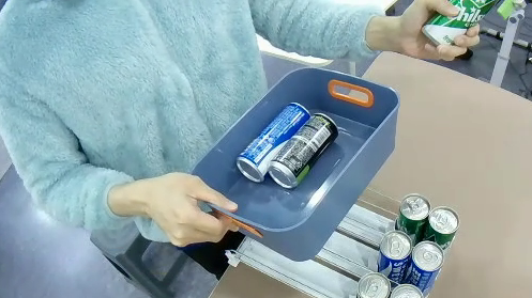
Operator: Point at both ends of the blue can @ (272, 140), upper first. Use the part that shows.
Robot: (302, 106) and (243, 174)
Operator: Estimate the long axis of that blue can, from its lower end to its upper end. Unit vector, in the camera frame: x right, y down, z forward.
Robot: [0.59, -0.70, 0.39]
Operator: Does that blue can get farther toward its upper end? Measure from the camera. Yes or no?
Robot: yes
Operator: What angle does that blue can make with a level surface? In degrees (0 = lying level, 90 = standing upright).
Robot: 1°
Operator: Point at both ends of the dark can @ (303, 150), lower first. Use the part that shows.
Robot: (276, 182) and (331, 119)
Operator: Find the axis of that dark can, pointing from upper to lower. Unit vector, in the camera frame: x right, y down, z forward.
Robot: [-0.62, 0.69, -0.38]
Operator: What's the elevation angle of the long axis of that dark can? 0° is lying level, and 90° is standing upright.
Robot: 1°
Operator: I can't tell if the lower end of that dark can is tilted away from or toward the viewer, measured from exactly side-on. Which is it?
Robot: toward
